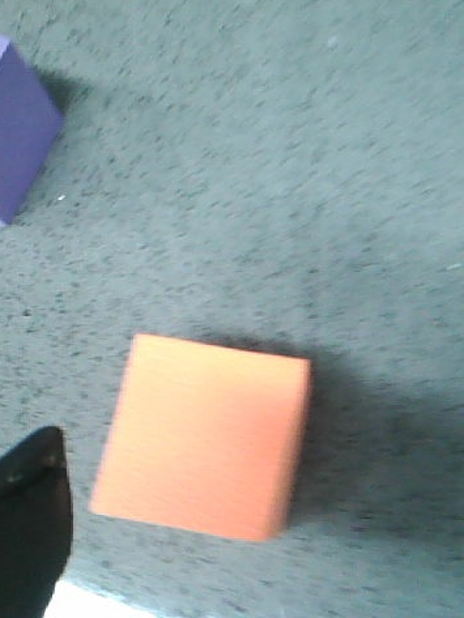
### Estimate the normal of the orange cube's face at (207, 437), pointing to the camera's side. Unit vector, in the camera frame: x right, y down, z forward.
x=-0.12, y=-0.25, z=-0.96

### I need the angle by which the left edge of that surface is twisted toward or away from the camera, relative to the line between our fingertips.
Away by 2 deg.

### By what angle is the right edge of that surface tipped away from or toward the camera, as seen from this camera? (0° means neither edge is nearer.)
Toward by 9 deg.

